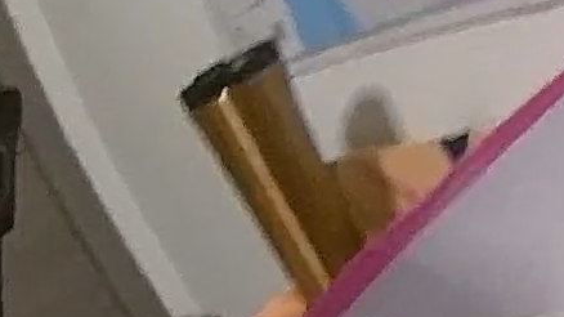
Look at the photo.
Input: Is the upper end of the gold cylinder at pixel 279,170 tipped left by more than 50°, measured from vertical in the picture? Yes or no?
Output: no
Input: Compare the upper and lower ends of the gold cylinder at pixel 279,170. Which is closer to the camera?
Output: upper
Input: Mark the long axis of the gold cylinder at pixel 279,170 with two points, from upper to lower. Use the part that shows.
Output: 225,57 and 338,280
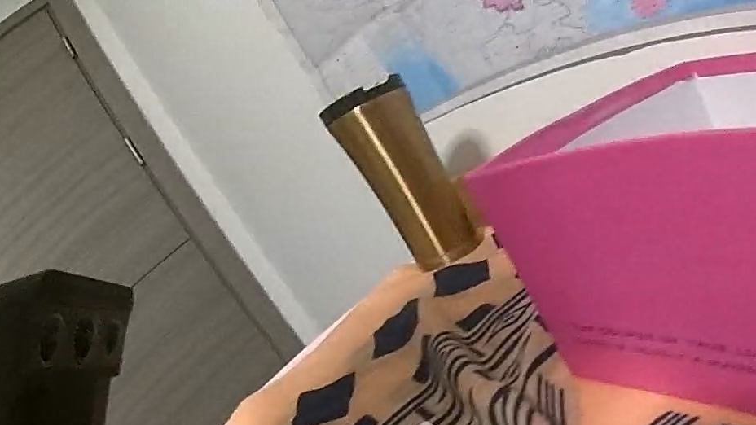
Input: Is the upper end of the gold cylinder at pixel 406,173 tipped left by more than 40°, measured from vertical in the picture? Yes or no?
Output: no
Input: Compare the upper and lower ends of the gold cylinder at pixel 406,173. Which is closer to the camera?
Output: upper
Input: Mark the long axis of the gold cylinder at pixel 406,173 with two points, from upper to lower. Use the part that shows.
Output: 356,89 and 455,261
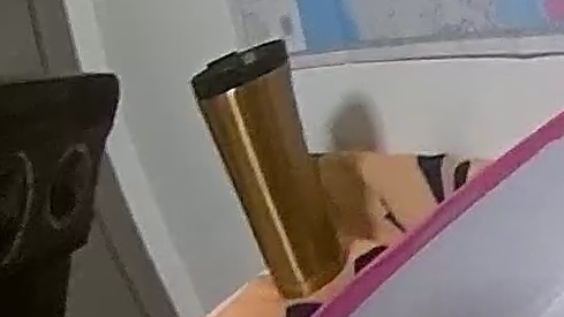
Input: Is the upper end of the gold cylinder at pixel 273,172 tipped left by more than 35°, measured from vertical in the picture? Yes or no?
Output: no
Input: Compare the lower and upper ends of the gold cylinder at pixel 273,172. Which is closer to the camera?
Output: upper
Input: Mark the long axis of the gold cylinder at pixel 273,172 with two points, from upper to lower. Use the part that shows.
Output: 242,49 and 313,293
